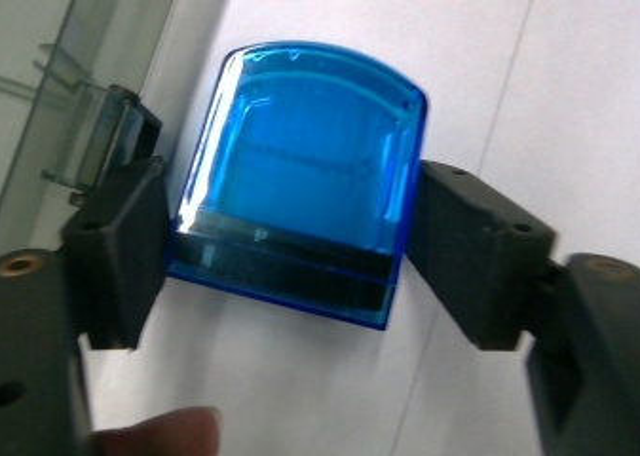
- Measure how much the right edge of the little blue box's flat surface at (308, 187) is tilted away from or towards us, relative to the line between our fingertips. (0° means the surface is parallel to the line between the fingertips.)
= towards by 1 degree
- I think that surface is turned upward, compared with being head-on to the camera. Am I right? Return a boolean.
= true
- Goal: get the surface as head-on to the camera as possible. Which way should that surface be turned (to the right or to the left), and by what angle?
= turn it left by 6 degrees
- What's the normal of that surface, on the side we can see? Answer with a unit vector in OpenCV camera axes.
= x=0.12, y=-0.14, z=-0.98
